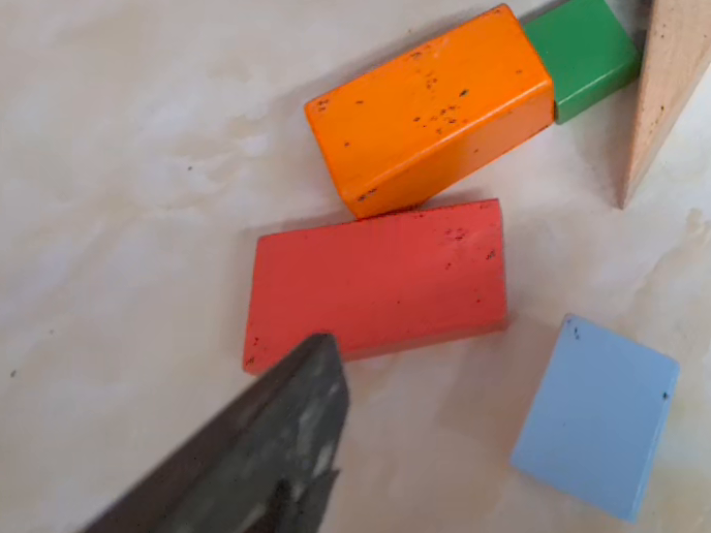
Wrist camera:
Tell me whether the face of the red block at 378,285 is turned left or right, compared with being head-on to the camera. Left.
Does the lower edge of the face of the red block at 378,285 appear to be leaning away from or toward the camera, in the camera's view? Toward.
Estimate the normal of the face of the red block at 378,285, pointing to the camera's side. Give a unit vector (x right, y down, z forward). x=-0.23, y=-0.18, z=-0.96
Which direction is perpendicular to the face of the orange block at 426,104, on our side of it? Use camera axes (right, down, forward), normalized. x=-0.26, y=-0.22, z=-0.94
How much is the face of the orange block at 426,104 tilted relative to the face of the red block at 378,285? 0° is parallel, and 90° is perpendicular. 3°.
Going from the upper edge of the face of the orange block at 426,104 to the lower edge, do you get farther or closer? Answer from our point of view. Closer.
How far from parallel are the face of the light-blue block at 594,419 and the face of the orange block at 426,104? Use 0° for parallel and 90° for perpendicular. 1°.
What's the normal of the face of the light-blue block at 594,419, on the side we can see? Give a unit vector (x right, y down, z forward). x=-0.25, y=-0.23, z=-0.94
